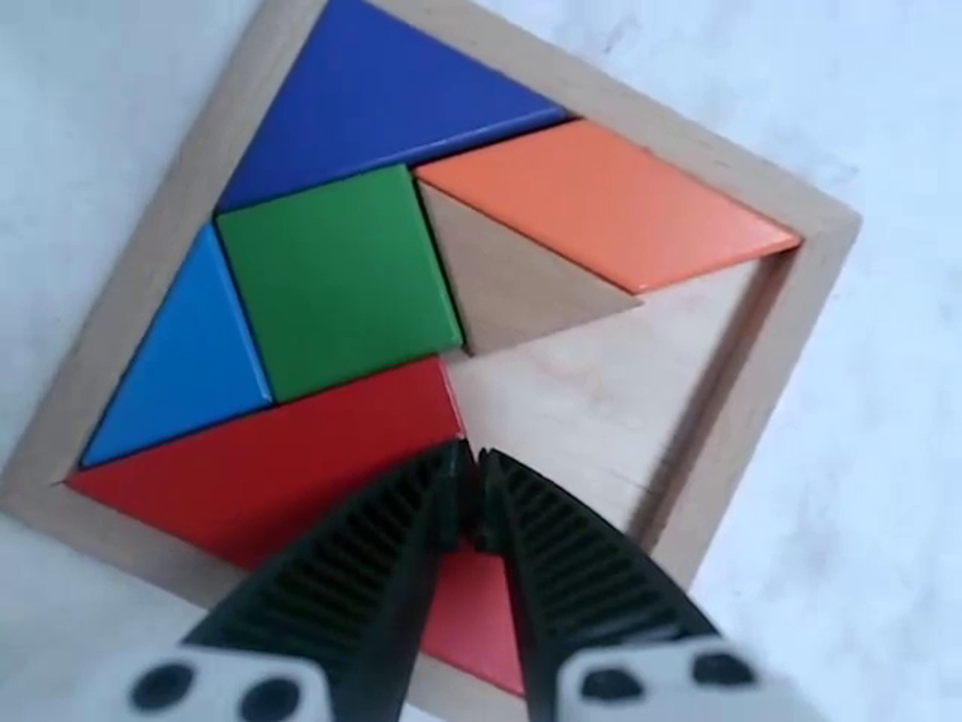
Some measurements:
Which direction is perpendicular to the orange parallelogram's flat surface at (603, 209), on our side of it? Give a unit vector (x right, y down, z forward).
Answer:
[0.09, -0.05, -1.00]
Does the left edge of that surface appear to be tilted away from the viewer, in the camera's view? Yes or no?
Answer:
no
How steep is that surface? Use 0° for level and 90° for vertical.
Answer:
0 degrees
